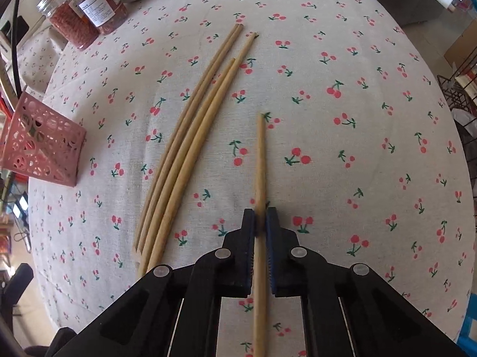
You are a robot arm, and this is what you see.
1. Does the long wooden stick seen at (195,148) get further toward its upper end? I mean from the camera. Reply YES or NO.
YES
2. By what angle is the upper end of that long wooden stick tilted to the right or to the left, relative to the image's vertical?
right by 23°
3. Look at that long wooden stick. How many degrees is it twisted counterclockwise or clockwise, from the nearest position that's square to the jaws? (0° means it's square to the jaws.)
CW by 22°
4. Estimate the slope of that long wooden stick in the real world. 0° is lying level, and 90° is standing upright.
1°
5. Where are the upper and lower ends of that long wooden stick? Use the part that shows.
(256,33) and (152,272)
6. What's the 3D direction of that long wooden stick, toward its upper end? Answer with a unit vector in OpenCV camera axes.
x=0.35, y=-0.93, z=0.10
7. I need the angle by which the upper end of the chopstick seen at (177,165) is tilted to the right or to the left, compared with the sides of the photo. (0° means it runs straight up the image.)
right by 23°
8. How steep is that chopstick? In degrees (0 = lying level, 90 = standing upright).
3°
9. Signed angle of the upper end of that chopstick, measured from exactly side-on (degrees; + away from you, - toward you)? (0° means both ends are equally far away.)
5
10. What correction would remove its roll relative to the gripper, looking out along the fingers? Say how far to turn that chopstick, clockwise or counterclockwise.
turn it CCW by 23°
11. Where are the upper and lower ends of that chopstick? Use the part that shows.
(233,58) and (139,279)
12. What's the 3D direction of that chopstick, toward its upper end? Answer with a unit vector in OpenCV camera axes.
x=0.36, y=-0.92, z=0.12
